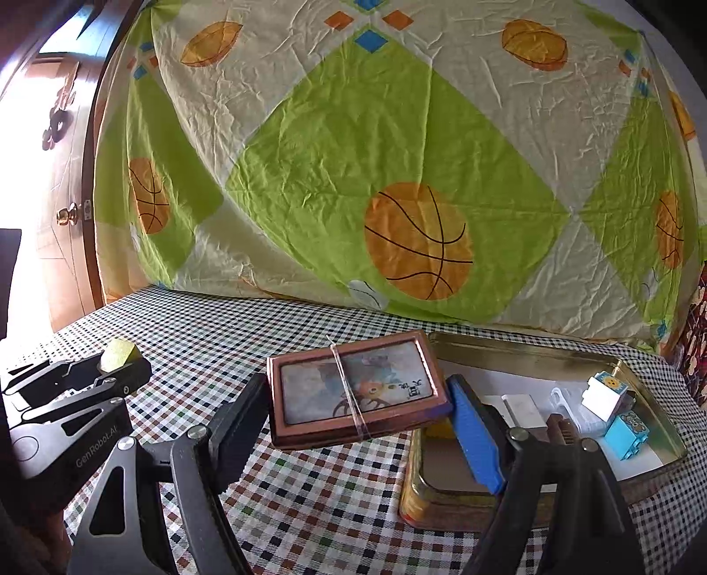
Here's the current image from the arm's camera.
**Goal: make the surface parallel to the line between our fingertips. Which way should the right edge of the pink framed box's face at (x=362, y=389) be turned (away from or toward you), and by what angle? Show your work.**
Normal (right, down, forward): x=-0.03, y=-0.71, z=-0.70
Line between the fingertips: x=1.00, y=0.00, z=-0.01
Result: Turn it away from me by 1 degree.

